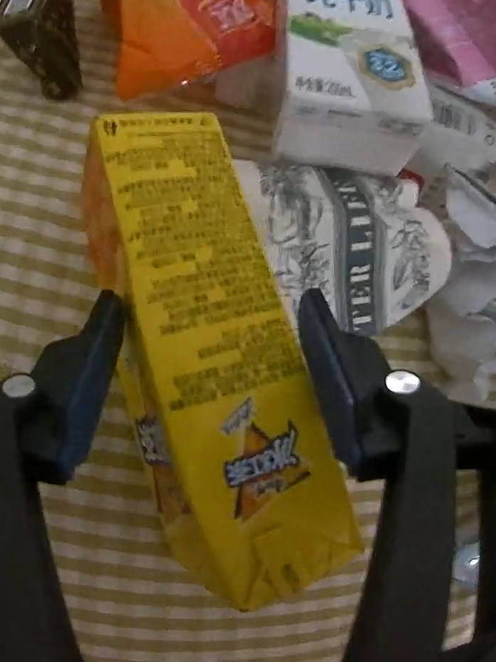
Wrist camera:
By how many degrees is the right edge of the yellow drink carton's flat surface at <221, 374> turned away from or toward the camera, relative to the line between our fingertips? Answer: 12 degrees away
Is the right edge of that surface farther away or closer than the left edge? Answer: farther away
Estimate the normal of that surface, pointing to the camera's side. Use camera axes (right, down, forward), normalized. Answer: x=0.29, y=-0.22, z=-0.93
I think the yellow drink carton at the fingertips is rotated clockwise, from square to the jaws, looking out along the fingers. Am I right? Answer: no
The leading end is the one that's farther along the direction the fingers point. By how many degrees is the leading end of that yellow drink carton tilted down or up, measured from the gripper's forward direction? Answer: 47 degrees up
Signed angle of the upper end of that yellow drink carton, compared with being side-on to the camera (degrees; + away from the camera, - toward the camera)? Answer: 7
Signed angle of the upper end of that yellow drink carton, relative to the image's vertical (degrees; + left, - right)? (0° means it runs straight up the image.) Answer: 14
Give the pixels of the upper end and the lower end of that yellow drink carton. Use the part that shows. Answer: <155, 103> and <282, 603>
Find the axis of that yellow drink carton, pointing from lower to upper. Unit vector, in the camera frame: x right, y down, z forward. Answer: x=-0.26, y=-0.96, z=0.13
